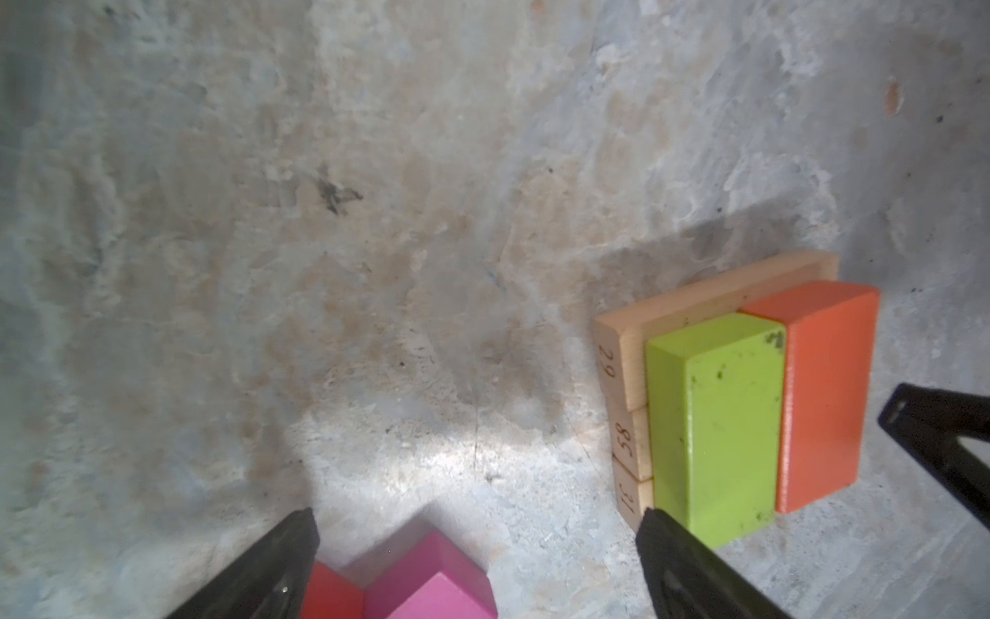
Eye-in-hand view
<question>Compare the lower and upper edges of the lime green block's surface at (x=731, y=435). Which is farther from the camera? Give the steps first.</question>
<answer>Normal (right, down, forward): (0.25, 0.21, -0.94)
Result: the lower edge</answer>
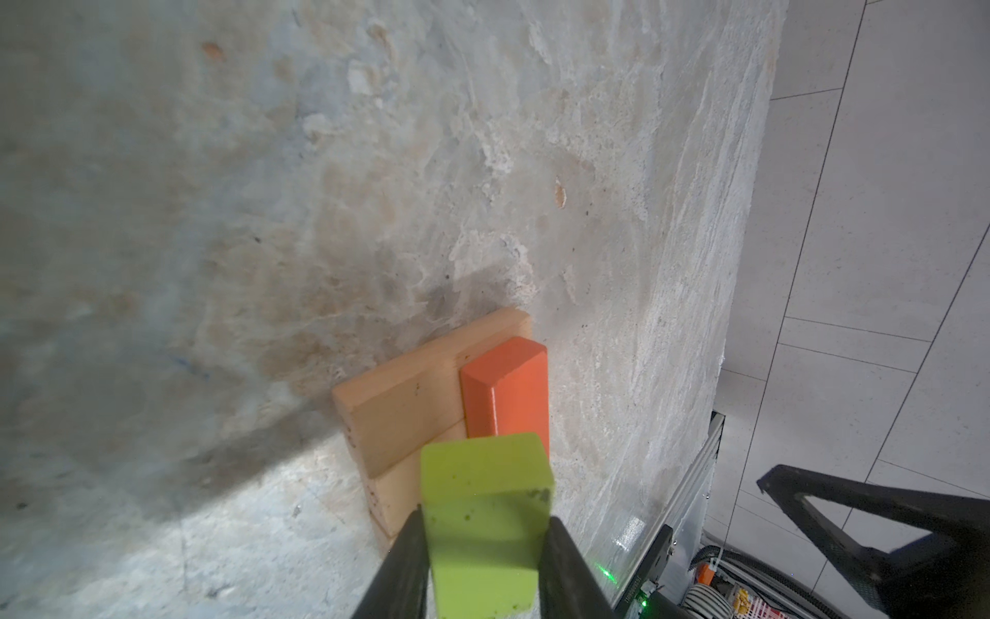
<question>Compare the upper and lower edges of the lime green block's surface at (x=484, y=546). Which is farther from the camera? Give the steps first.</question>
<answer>Normal (right, down, forward): (0.16, 0.44, -0.88)
Result: the lower edge</answer>
